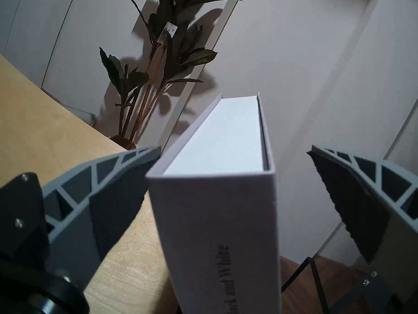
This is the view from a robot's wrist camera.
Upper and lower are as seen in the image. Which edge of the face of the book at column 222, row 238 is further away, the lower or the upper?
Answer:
The lower edge
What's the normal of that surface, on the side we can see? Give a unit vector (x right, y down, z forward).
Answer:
[-0.16, 0.41, -0.90]
